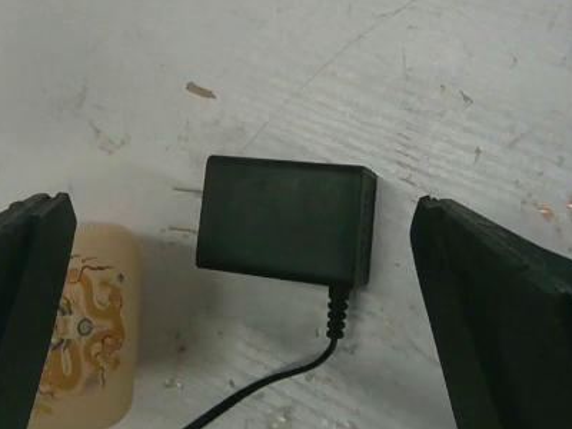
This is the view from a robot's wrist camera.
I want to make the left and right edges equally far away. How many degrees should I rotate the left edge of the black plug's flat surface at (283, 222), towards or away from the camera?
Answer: turn it towards the camera by 16 degrees
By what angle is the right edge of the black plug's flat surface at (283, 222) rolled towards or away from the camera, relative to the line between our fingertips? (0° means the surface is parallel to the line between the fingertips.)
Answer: towards by 19 degrees
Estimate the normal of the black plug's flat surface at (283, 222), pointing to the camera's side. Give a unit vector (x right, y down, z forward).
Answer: x=-0.27, y=-0.03, z=-0.96
